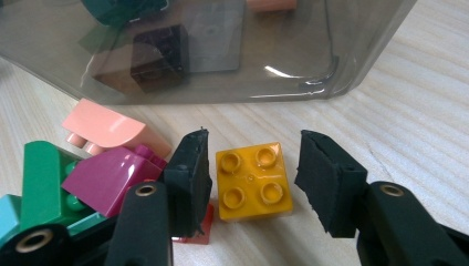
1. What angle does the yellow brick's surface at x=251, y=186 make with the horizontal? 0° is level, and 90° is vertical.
5°
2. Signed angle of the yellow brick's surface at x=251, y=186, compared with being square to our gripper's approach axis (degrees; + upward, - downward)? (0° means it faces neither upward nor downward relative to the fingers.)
42
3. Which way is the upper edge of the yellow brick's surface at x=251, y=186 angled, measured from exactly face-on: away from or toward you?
Away
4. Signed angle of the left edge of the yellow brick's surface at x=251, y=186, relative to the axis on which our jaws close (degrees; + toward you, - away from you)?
-5
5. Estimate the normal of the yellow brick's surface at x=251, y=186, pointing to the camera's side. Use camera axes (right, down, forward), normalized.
[-0.08, -0.40, -0.91]
